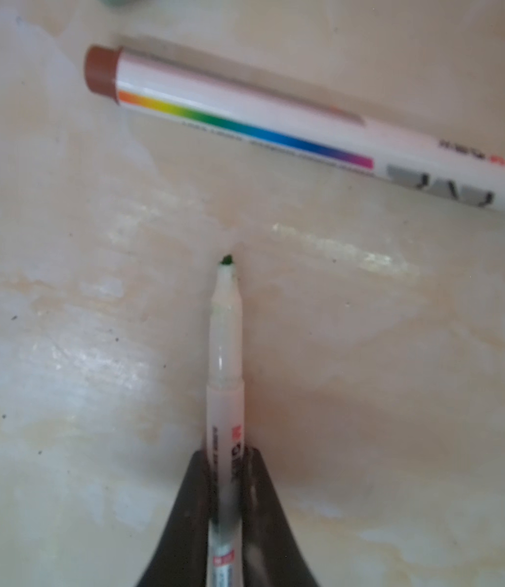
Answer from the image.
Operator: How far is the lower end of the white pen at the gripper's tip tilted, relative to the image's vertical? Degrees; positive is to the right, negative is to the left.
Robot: 0
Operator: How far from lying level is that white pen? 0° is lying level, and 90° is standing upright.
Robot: 8 deg
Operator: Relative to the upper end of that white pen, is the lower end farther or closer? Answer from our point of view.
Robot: Farther
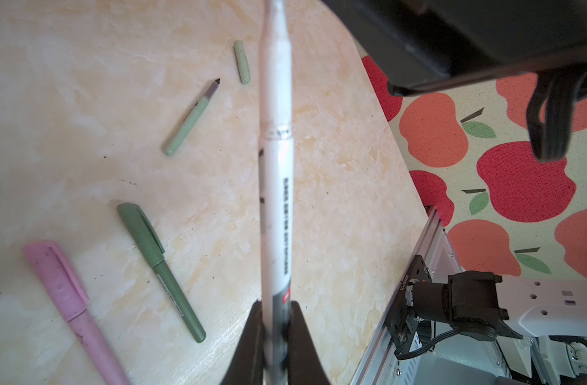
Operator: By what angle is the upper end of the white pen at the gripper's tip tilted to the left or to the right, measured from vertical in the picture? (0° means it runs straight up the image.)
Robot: 0 deg
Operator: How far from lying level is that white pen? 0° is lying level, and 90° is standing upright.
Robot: 27 deg
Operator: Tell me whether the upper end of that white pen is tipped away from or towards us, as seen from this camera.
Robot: Towards us
